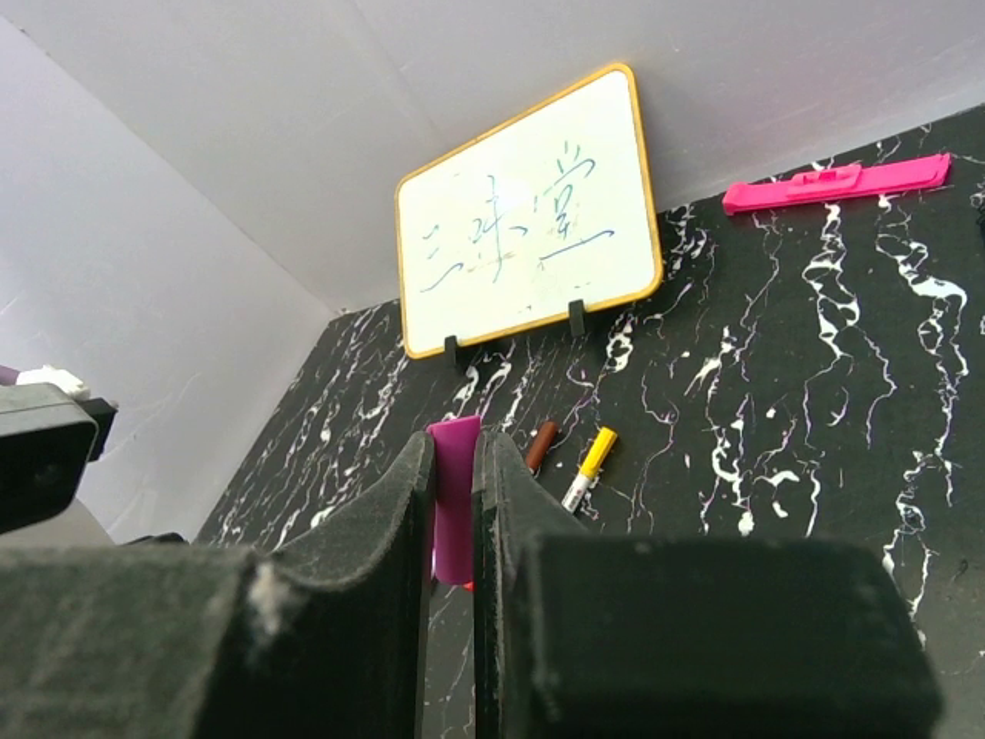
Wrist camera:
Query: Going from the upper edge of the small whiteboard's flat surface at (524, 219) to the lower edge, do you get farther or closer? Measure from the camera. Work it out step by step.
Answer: Normal (right, down, forward): x=-0.63, y=-0.11, z=-0.77
Result: closer
